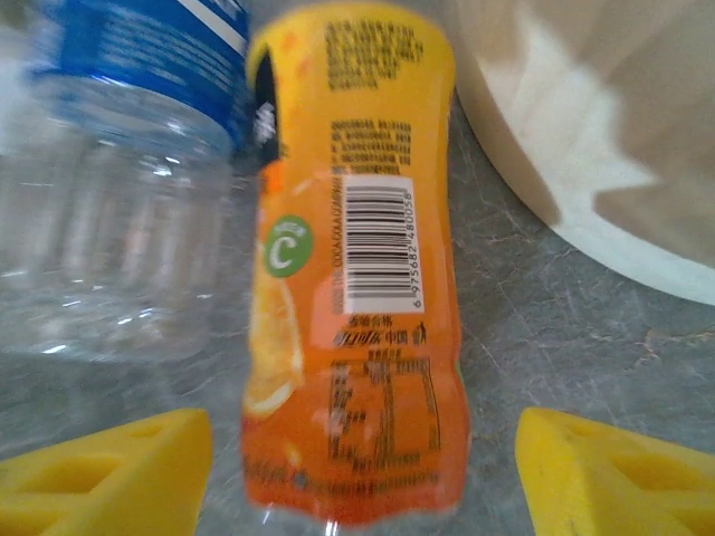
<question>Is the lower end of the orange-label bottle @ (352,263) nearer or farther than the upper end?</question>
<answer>Nearer.</answer>
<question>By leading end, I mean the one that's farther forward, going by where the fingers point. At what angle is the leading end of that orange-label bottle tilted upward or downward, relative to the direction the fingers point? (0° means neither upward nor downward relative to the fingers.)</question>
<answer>55° upward.</answer>
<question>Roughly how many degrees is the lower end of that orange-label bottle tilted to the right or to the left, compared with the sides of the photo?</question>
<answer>0°.</answer>
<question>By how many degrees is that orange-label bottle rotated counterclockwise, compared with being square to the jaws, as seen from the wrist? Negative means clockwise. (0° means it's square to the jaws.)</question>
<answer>0</answer>
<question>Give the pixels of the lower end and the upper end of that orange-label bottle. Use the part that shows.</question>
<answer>(352,524) and (352,2)</answer>
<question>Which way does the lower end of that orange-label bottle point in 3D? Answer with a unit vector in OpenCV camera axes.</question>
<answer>x=0.00, y=0.99, z=-0.16</answer>
